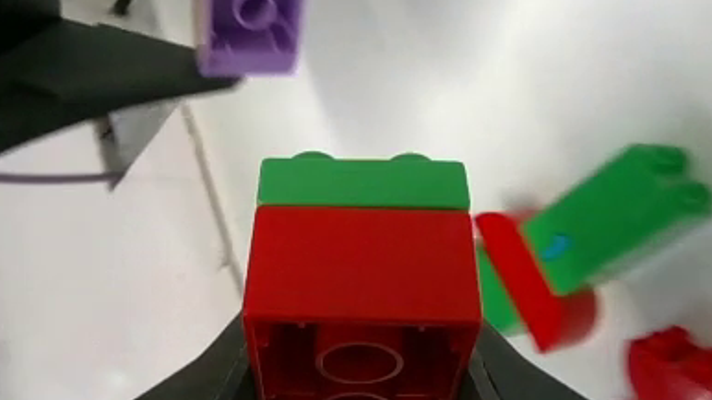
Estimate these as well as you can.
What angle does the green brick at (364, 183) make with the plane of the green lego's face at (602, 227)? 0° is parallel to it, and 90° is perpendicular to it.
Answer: 46°
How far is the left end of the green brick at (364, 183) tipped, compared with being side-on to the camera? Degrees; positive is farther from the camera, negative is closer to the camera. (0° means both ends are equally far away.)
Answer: -1
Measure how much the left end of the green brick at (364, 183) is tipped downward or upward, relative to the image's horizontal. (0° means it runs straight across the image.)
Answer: up by 1°
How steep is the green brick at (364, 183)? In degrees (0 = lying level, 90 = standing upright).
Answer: 47°
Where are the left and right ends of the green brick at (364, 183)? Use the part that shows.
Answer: (259, 181) and (469, 184)
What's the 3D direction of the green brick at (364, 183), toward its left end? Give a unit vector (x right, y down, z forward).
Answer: x=-1.00, y=-0.01, z=-0.01
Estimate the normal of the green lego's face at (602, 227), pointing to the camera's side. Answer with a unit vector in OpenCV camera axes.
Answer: x=-0.71, y=0.02, z=-0.70
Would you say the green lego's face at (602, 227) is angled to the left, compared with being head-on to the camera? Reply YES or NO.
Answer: YES
